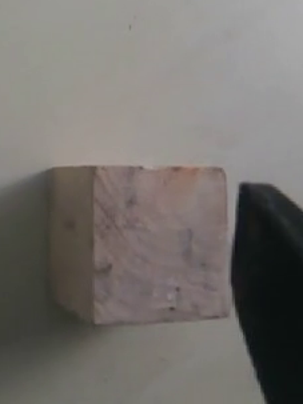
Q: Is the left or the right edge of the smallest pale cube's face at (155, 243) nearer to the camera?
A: The left edge.
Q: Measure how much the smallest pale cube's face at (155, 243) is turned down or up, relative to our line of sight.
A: Down by 4°.
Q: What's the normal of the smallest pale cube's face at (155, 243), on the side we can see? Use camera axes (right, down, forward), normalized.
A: [0.42, 0.00, -0.91]
